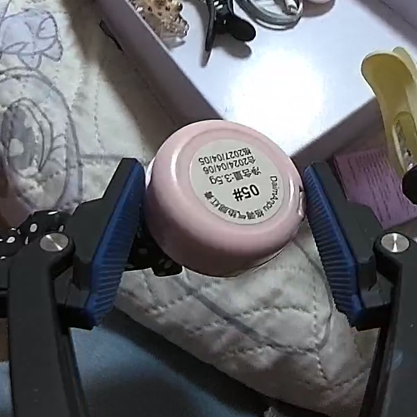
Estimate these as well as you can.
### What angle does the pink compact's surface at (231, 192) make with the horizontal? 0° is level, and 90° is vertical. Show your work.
Normal (right, down, forward): [0.28, -0.45, -0.85]
Up: [0.12, -0.33, -0.94]
Result: 12 degrees.

